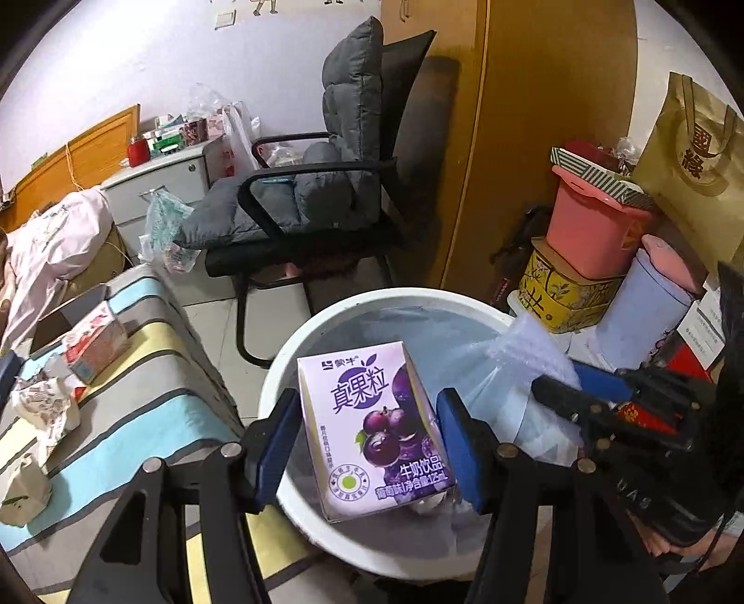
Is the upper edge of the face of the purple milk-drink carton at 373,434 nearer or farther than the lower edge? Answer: Farther.
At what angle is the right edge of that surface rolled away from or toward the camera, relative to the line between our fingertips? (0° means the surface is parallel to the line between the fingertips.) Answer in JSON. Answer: {"direction": "away", "degrees": 2}
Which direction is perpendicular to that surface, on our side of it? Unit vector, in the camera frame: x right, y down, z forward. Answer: [0.06, -0.67, -0.74]
